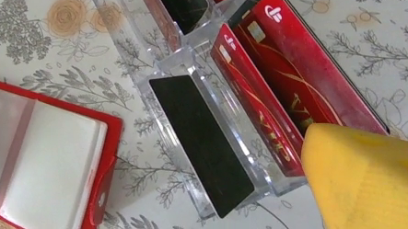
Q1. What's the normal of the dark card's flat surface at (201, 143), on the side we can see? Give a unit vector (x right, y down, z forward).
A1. [0.76, -0.46, -0.46]

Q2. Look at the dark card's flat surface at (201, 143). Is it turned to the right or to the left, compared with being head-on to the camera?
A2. to the right

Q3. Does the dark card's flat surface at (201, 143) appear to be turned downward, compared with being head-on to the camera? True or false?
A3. false

